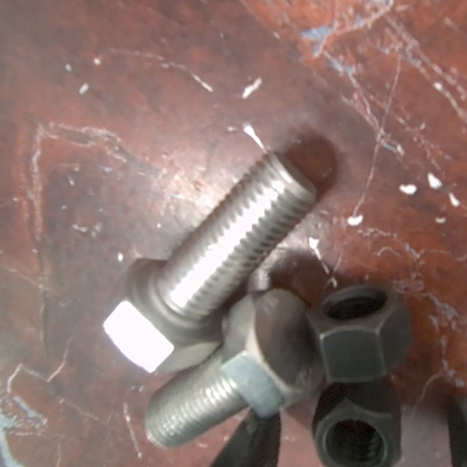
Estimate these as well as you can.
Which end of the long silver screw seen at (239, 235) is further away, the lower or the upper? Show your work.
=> Ends: upper (300, 170); lower (170, 309)
Axis, lower to upper (right, down, forward): [0.63, -0.66, -0.41]
Result: the lower end
